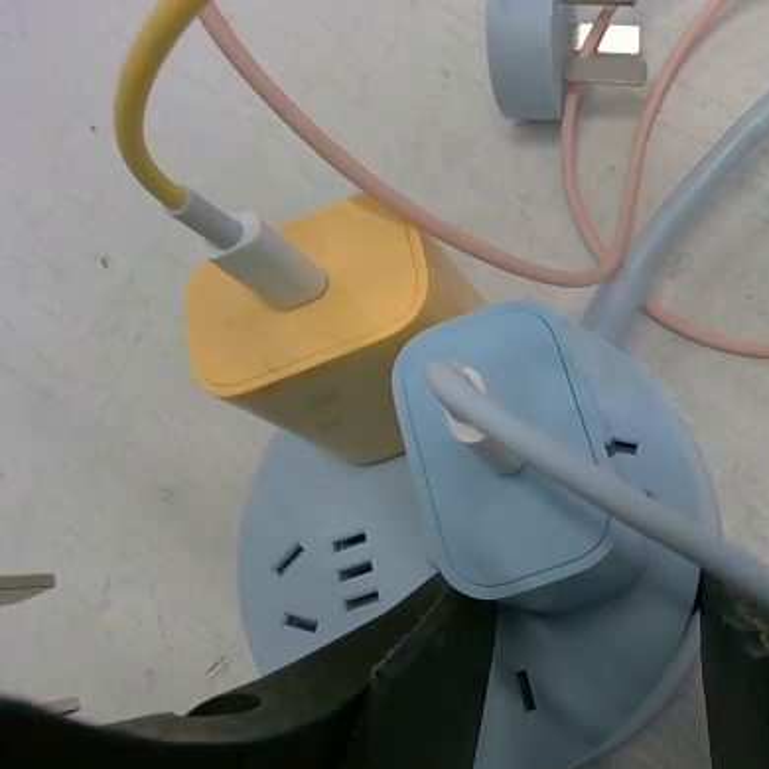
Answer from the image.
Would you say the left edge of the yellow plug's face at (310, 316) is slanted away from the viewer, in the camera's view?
Yes
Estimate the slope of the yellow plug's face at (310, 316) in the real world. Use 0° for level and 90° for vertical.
2 degrees
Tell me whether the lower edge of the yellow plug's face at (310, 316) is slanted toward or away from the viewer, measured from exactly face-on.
Toward
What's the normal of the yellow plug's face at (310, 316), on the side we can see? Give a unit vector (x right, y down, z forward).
x=-0.46, y=-0.31, z=-0.83
